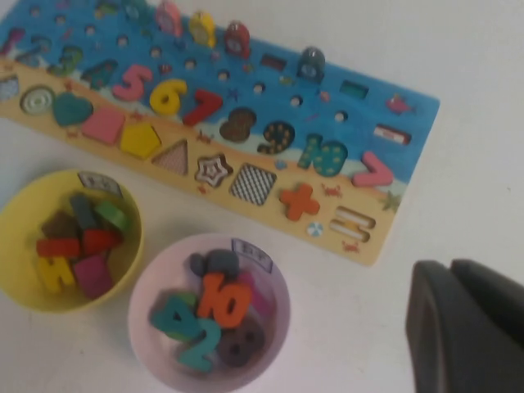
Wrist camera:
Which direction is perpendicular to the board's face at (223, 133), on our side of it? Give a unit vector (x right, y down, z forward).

[-0.05, -0.41, -0.91]

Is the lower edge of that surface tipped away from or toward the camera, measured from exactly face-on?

Toward.

